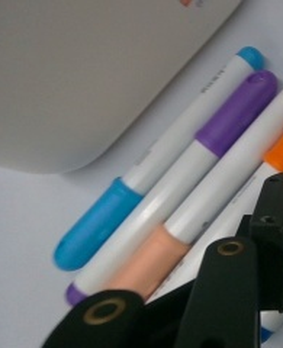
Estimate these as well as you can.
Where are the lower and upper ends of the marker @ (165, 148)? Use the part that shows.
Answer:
(59, 267) and (255, 48)
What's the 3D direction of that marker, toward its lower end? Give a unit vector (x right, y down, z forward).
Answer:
[-0.61, 0.77, 0.18]
